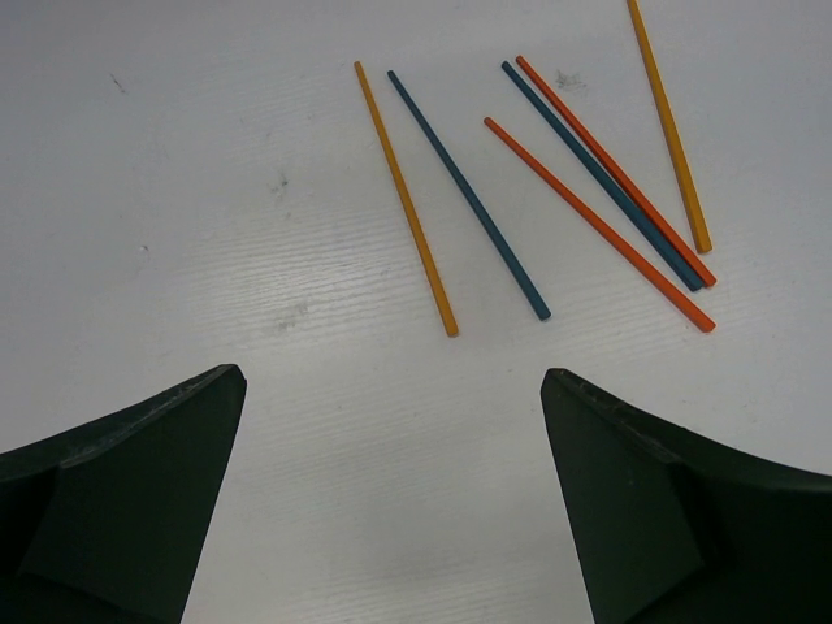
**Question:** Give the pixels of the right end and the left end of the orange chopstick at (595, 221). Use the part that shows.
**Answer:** (711, 330) and (485, 118)

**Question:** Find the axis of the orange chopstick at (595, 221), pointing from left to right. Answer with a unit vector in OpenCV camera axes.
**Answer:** (0.69, 0.71, -0.13)

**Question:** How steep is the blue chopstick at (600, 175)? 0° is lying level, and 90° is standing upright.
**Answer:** 0°

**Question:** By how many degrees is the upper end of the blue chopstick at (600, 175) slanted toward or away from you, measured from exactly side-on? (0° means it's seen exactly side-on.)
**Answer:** 7° away from me

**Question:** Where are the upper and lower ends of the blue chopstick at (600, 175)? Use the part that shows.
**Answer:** (502, 63) and (699, 288)

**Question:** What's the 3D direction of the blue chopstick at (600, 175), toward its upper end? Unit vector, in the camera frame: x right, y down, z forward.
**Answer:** (-0.61, -0.78, 0.13)

